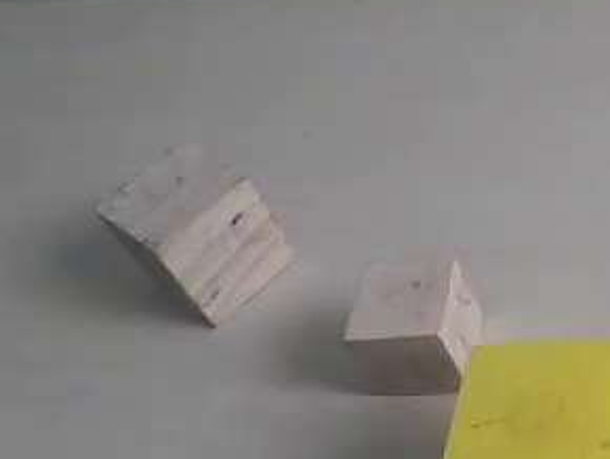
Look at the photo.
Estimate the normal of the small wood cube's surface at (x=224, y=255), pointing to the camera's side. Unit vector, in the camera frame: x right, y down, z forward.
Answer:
x=0.58, y=0.33, z=-0.74
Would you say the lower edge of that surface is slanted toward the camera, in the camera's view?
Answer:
No
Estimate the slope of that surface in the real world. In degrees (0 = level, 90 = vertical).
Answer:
90°
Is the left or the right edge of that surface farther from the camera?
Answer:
Right
